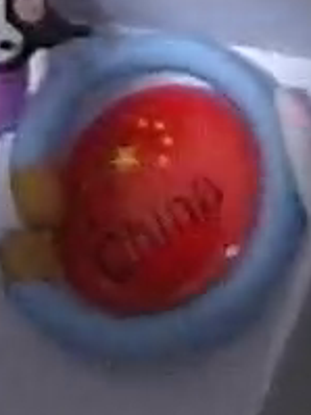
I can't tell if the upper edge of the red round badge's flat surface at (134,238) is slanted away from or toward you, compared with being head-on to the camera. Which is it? away from me
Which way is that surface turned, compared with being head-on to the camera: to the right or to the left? to the left
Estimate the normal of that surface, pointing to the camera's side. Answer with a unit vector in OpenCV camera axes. x=-0.45, y=-0.34, z=-0.83
